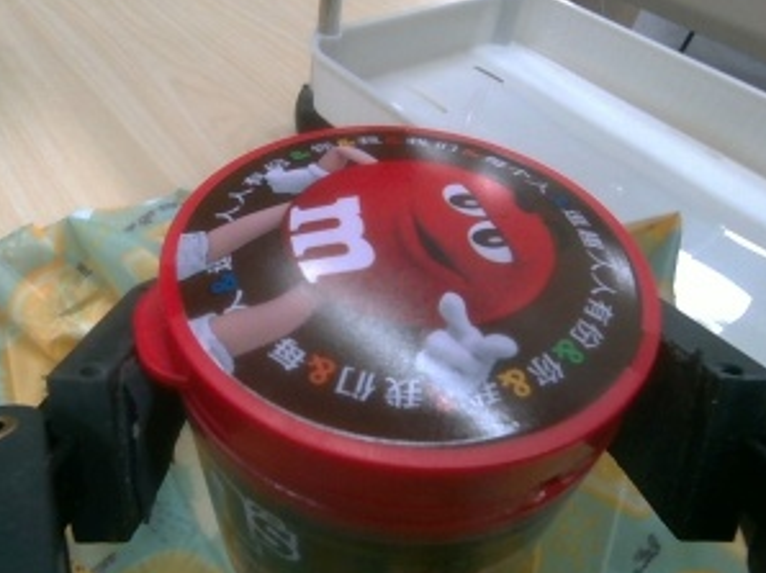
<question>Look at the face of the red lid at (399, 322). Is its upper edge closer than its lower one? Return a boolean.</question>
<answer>False</answer>
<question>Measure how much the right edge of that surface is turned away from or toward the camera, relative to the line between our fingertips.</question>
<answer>Away by 2 degrees.</answer>
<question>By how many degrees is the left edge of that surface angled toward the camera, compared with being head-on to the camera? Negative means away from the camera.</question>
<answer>10</answer>
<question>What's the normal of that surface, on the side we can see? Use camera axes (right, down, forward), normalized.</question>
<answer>(0.11, -0.67, -0.73)</answer>
